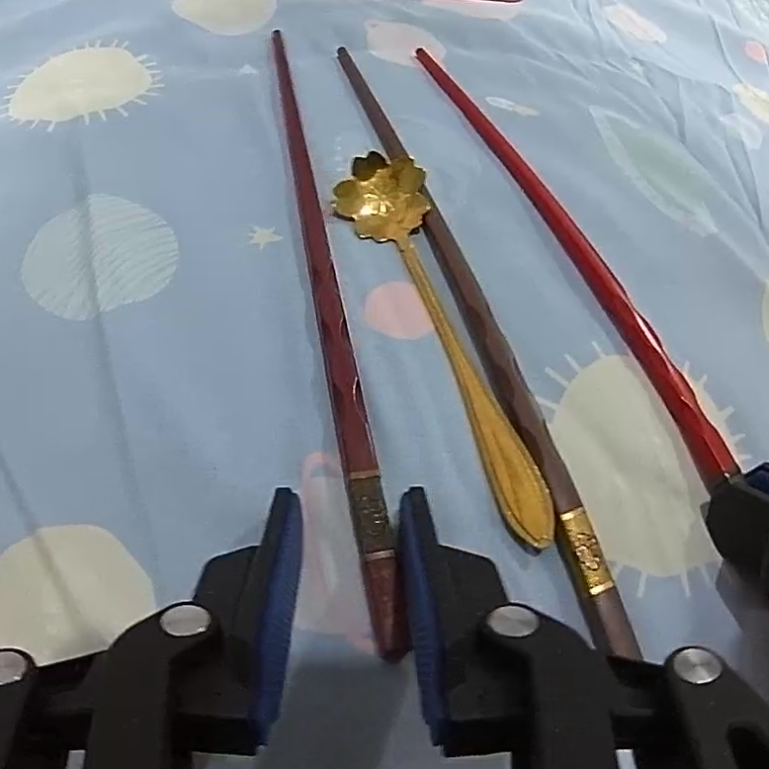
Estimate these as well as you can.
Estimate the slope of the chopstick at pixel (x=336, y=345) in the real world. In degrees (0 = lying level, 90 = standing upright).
0 deg.

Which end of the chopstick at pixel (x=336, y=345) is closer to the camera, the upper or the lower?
Lower.

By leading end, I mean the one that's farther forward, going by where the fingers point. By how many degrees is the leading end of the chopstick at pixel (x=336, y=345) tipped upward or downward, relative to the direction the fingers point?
41 deg up.

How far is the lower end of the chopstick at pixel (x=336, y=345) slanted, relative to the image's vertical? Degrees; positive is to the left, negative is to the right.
-11

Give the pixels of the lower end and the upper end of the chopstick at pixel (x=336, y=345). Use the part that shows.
(x=400, y=658) and (x=274, y=31)

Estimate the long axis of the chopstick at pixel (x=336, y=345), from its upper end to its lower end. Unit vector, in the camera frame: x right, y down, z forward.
x=0.21, y=0.85, z=-0.48

